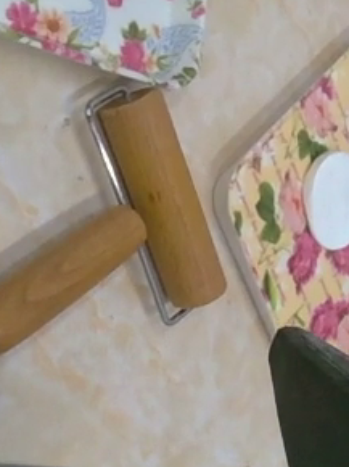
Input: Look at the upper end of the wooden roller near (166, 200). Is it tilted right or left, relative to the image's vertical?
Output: left
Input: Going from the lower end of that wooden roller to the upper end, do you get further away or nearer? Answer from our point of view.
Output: nearer
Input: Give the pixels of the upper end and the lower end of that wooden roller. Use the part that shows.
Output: (129, 95) and (202, 305)
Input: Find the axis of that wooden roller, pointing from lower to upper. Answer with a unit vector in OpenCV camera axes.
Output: x=-0.32, y=-0.90, z=-0.30
